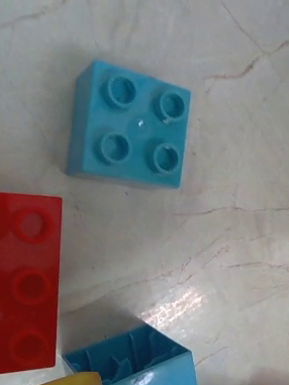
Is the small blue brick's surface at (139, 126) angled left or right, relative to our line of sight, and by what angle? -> 22 degrees right
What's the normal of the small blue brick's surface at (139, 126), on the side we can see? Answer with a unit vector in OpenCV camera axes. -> (0.38, -0.04, -0.92)
